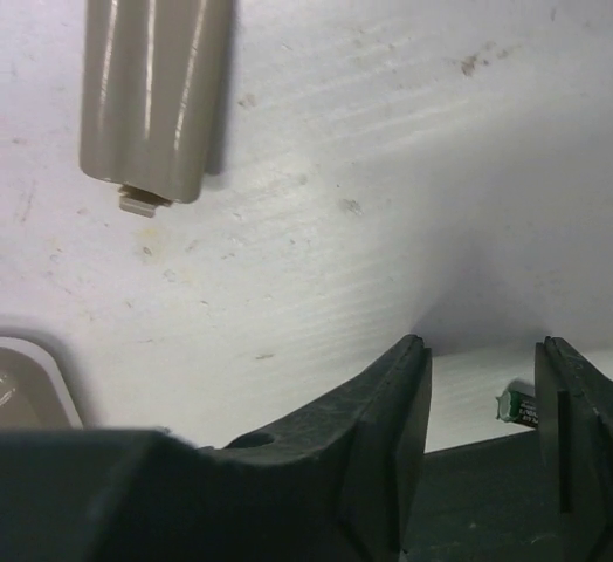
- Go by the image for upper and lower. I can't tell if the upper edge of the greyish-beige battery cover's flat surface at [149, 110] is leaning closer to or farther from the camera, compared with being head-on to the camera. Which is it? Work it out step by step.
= Normal (right, down, forward): (-0.29, 0.40, -0.87)
Result: closer to the camera
